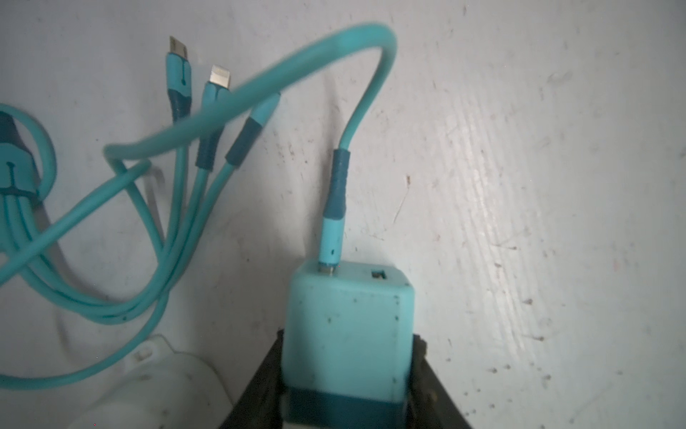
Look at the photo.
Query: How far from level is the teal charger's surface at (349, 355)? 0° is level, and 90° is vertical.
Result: 5 degrees
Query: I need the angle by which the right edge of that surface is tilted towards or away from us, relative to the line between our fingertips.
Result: 3 degrees towards
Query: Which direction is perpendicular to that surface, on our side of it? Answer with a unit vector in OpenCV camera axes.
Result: [-0.04, 0.01, -1.00]
